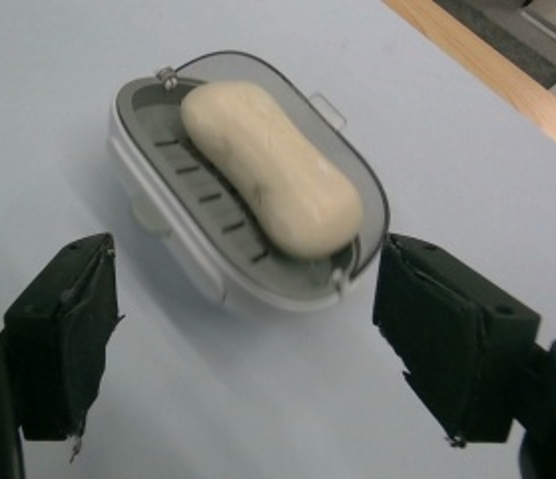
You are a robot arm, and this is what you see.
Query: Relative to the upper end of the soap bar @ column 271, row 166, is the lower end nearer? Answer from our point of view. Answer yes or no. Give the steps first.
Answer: Ends: lower column 342, row 248; upper column 199, row 83
Axis, upper to lower (right, down, forward): [0.61, 0.76, -0.20]
Result: Yes
